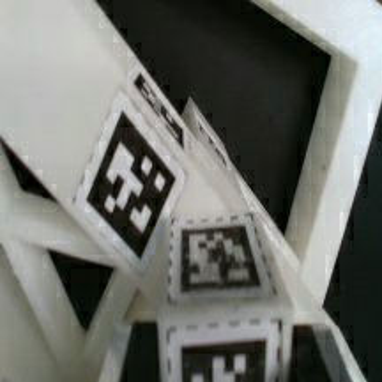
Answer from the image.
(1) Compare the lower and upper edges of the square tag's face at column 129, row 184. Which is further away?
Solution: Lower
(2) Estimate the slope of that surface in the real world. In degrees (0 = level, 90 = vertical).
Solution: 0°
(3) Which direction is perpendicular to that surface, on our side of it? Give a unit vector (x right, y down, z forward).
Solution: [0.06, 0.31, -0.95]
